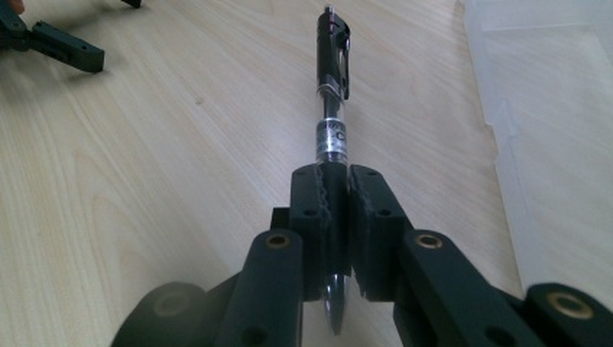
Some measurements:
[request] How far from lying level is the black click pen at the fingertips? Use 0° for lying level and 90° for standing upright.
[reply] 6 deg.
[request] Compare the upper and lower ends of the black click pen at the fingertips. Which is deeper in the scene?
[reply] Upper.
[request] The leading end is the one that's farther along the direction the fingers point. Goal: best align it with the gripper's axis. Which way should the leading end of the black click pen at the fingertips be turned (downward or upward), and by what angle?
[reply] Turn it down by 48 deg.
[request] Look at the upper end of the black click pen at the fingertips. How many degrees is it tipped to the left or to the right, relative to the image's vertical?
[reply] Left by 1 deg.
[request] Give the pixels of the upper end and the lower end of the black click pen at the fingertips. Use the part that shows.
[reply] (331, 6) and (338, 333)
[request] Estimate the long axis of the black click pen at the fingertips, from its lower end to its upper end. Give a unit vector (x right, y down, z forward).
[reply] (0.02, -0.91, 0.41)
